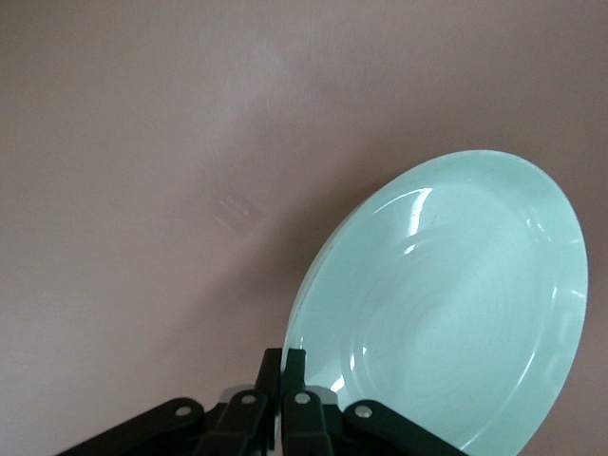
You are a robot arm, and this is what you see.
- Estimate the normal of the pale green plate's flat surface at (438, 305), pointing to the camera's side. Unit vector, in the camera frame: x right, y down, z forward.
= [0.24, 0.22, -0.94]
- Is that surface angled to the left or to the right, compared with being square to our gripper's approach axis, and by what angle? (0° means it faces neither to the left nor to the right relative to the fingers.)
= Right by 15 degrees.
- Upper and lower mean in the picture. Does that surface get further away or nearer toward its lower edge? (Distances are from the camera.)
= Further away.
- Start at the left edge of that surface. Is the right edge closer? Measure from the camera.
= No.
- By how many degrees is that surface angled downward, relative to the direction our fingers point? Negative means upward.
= 9
